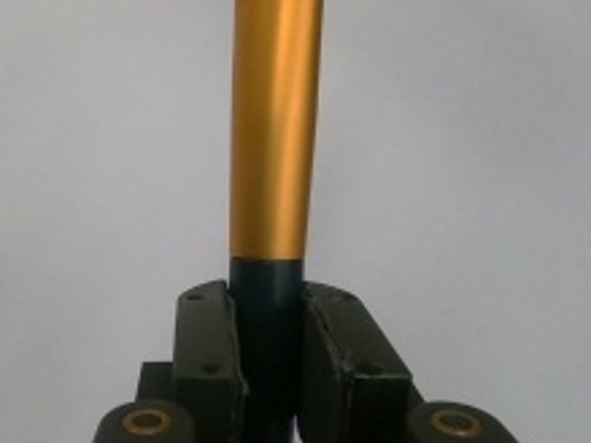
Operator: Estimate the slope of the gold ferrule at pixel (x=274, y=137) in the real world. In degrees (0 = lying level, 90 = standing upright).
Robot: 38°
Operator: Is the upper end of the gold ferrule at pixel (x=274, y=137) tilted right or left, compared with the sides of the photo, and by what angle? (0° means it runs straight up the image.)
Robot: 2° right
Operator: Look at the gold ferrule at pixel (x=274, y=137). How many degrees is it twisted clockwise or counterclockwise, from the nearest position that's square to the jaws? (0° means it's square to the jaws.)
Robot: 0°
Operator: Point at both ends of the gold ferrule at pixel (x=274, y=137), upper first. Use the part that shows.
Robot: (x=280, y=0) and (x=269, y=258)
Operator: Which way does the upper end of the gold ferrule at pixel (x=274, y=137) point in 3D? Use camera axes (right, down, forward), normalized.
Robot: [0.05, -0.98, -0.20]
